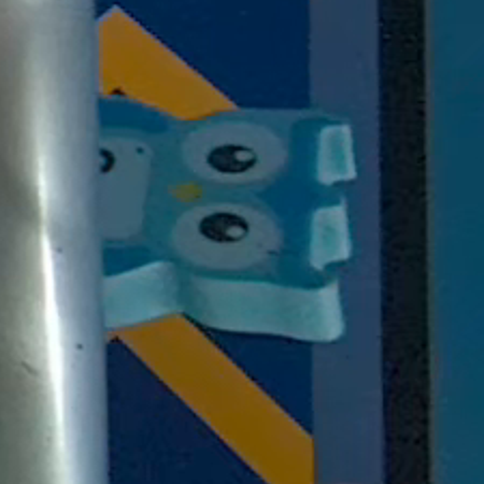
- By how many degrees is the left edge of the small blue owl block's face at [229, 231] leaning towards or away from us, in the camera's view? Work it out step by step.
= Normal (right, down, forward): x=-0.07, y=-0.60, z=-0.79
Result: 5° away
